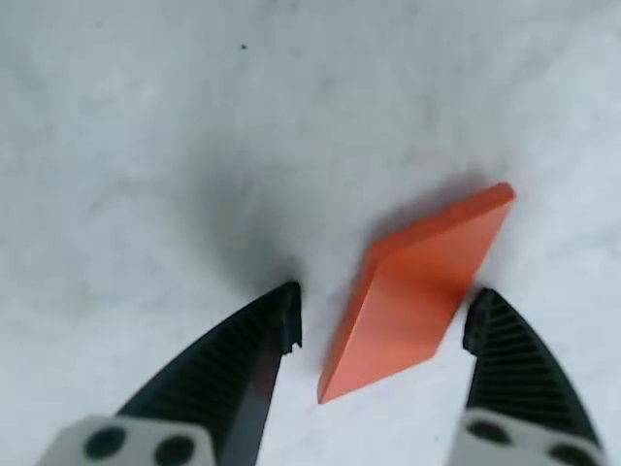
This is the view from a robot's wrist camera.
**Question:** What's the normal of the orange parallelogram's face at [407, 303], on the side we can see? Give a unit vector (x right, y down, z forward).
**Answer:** (0.11, 0.50, -0.86)

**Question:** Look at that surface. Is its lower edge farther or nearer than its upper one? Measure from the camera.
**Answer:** Farther

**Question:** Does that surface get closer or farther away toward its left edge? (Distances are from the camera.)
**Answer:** Closer

